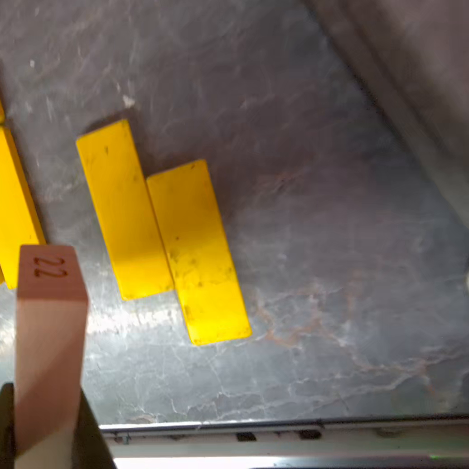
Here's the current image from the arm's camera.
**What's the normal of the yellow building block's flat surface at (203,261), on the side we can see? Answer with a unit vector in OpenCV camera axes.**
[0.26, 0.16, -0.95]

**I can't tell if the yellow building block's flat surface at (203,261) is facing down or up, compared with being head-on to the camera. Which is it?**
down

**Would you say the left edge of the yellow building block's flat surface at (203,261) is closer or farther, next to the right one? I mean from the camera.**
closer

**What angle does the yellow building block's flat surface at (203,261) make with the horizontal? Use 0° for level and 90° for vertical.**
2°

